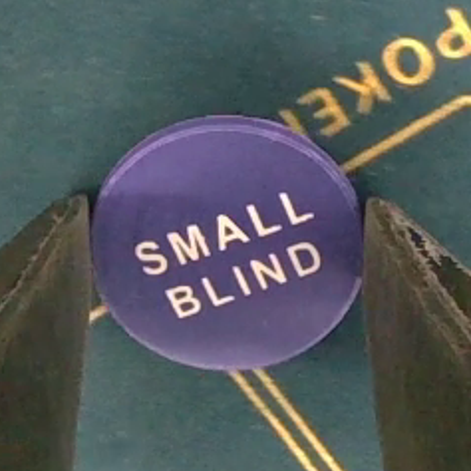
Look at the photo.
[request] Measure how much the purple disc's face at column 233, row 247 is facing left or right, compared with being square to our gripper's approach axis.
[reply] 0 degrees.
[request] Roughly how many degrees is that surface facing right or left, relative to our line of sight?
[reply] 0 degrees.
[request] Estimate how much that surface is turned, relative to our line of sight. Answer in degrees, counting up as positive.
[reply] -25
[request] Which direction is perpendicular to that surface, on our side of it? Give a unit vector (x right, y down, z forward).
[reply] [0.01, 0.41, -0.91]
